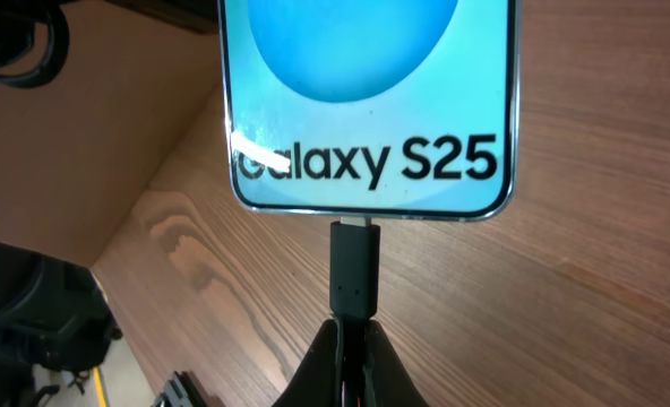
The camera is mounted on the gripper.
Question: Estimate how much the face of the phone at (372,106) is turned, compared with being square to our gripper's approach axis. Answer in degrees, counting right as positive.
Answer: -19

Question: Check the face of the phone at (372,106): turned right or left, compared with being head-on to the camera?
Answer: left

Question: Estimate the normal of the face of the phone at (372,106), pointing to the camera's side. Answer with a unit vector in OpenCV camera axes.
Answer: (-0.37, 0.14, -0.92)

